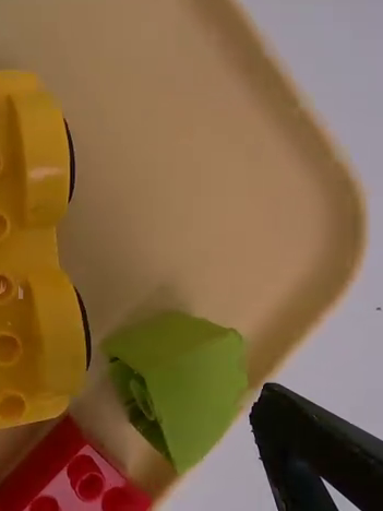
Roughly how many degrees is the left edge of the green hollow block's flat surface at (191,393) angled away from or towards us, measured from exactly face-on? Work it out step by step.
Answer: Normal (right, down, forward): [0.50, 0.01, -0.87]
Result: Towards by 31 deg.
